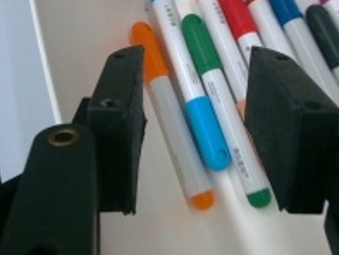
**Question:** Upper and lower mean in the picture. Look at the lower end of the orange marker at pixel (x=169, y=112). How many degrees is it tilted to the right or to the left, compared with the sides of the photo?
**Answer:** right by 18°

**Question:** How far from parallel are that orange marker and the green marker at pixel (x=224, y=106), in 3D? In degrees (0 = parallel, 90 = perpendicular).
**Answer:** 1°

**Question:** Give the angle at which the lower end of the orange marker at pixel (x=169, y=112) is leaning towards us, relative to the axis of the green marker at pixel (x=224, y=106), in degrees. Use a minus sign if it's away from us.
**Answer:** 0

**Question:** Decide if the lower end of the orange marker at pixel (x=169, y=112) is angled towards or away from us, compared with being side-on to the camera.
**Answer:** towards

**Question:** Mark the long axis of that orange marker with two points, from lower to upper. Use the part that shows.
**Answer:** (x=201, y=210) and (x=140, y=21)

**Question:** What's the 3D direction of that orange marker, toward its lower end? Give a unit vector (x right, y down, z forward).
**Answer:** [0.30, 0.94, -0.17]

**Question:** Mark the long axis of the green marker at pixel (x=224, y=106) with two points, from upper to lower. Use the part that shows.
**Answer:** (x=188, y=15) and (x=263, y=206)

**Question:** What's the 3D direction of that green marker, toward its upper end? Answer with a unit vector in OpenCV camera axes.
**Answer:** [-0.31, -0.93, 0.18]

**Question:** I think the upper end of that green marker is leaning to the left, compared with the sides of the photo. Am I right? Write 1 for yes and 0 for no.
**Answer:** 1

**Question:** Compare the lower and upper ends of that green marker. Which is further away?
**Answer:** upper

